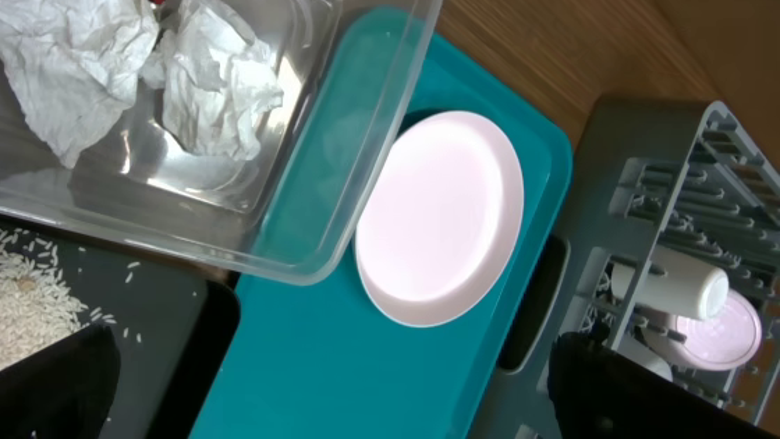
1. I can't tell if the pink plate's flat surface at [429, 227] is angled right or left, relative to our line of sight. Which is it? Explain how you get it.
Normal (right, down, forward): (0.58, 0.25, -0.77)
Result: right
